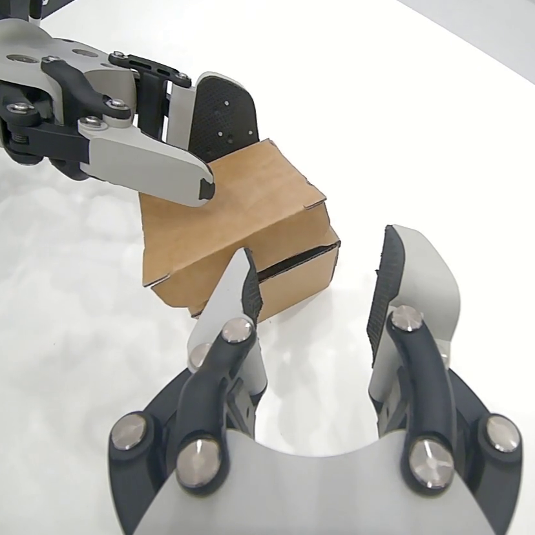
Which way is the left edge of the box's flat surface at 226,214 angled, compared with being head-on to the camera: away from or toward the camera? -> away
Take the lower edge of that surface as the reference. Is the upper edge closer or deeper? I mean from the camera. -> deeper
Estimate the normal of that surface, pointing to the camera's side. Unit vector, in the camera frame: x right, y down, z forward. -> [-0.26, -0.55, -0.79]
